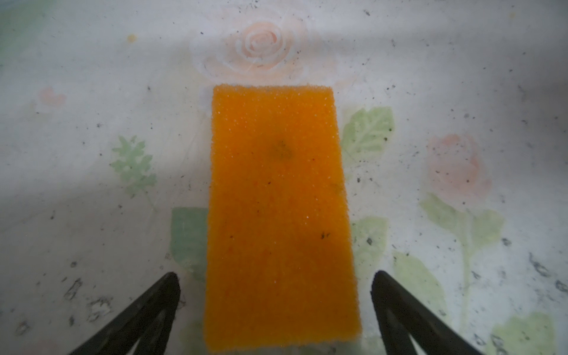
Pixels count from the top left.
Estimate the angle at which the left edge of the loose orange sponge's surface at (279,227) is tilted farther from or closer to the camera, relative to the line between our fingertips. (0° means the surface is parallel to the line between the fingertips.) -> 4 degrees closer to the camera
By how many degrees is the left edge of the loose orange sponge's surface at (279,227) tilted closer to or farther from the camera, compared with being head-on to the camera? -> 6 degrees closer to the camera
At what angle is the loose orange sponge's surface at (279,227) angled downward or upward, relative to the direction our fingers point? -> 39 degrees upward
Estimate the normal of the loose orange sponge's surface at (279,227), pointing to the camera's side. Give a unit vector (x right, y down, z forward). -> (0.12, -0.19, -0.97)
